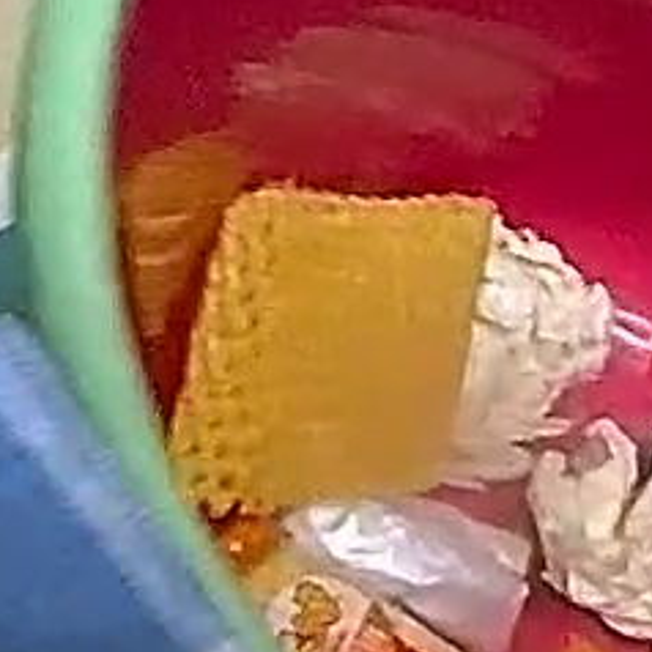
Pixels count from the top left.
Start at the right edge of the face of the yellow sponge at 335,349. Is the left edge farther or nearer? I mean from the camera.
nearer
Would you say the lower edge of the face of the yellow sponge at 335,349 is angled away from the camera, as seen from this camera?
yes
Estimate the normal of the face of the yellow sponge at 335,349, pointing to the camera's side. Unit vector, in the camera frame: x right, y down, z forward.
[0.60, 0.36, -0.71]
